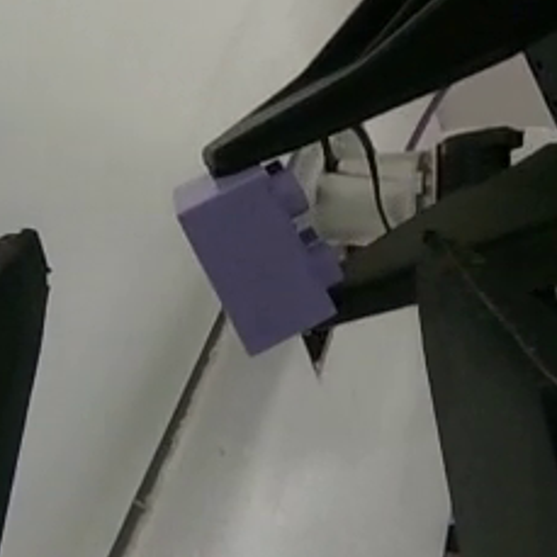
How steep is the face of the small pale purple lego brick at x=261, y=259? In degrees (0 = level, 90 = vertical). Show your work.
Normal (right, down, forward): [0.11, 0.26, -0.96]
Up: [0.91, 0.00, -0.41]
Result: 60°

